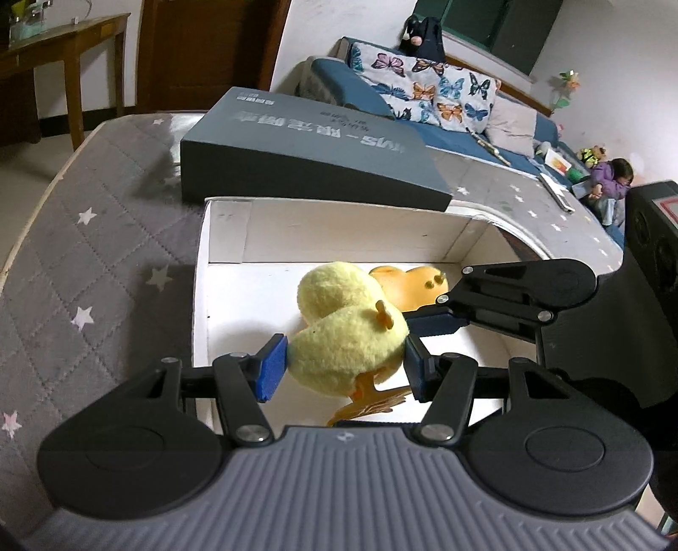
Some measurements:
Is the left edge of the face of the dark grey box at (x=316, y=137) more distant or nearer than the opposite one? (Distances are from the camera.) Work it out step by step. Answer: Normal (right, down, forward): (0.25, -0.65, -0.72)
Result: Nearer
